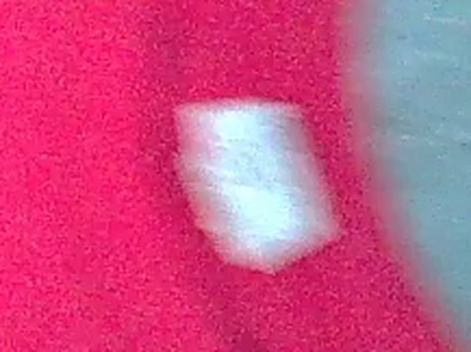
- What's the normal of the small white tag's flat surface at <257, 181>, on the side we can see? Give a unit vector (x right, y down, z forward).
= [-0.05, -0.04, -1.00]
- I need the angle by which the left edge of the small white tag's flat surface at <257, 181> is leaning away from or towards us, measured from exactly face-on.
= away by 2°
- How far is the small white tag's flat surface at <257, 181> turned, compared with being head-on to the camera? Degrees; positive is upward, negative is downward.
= 2
